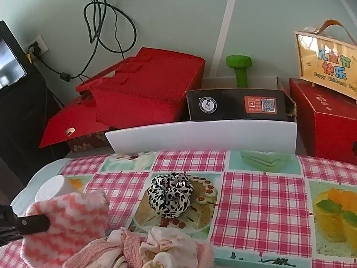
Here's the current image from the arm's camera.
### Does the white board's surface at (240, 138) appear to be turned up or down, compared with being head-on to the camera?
Down

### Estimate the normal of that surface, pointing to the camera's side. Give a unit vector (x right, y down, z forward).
(-0.31, 0.29, -0.90)

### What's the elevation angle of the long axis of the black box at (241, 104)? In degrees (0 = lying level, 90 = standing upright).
2 deg

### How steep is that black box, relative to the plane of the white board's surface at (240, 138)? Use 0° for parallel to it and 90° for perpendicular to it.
7 deg

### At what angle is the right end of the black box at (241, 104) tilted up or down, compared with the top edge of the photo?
0 deg

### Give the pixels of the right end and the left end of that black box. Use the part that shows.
(294, 107) and (187, 107)

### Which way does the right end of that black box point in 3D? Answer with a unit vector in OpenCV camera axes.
(0.97, -0.10, -0.23)

